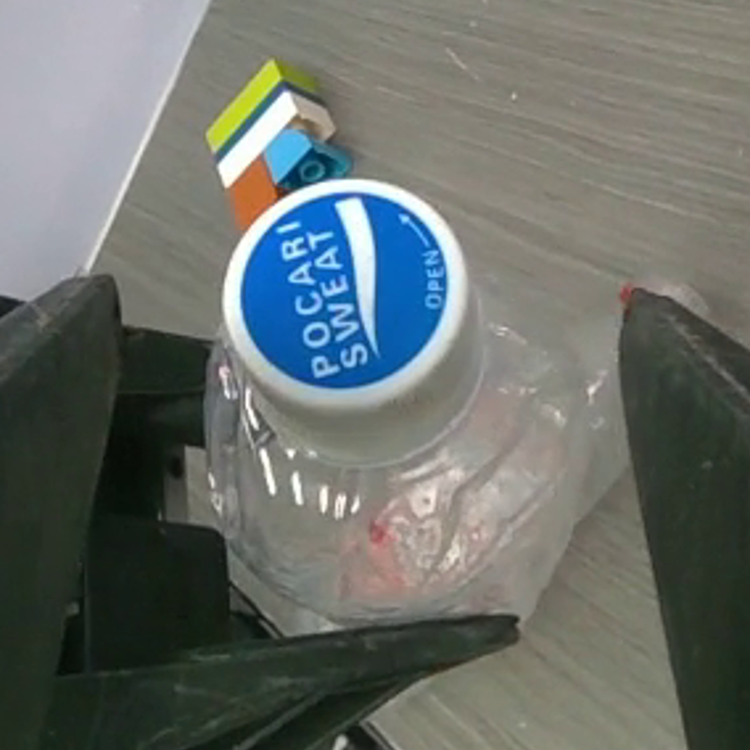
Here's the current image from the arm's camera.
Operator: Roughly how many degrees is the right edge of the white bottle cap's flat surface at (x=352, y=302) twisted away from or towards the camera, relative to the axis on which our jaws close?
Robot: Towards by 6 degrees.
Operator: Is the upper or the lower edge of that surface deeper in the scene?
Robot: Upper.
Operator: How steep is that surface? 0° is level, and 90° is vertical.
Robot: 37 degrees.
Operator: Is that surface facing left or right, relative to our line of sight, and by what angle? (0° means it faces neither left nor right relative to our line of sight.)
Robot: Left by 7 degrees.
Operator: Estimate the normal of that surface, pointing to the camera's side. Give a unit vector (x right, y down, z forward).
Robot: x=-0.10, y=-0.13, z=-0.99
